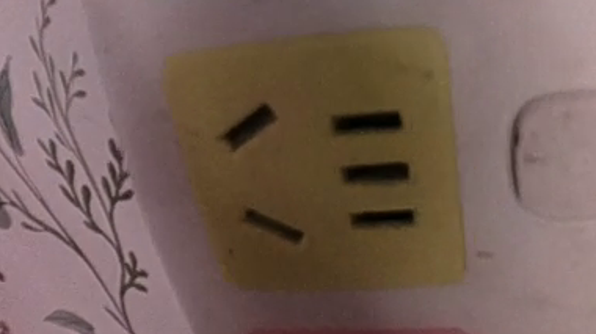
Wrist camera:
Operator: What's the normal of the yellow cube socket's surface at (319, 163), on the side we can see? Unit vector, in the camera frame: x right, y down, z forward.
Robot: [-0.27, 0.45, -0.85]
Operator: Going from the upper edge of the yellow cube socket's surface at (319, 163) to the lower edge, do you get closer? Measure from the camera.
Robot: No
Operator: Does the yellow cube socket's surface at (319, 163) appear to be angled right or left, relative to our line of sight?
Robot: Left
